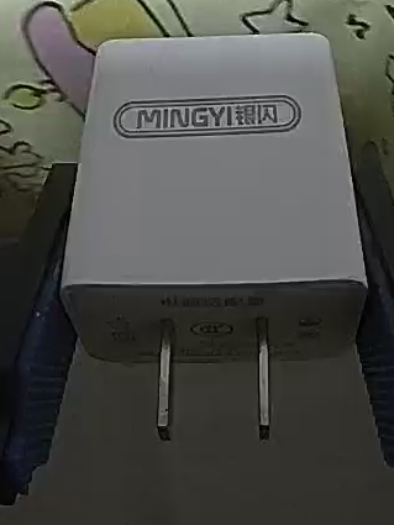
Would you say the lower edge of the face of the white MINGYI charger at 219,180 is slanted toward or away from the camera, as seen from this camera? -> Toward.
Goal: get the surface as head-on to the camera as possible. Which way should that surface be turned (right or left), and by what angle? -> Turn it right by 4 degrees.
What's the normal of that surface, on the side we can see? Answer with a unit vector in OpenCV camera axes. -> [-0.08, -0.43, -0.90]
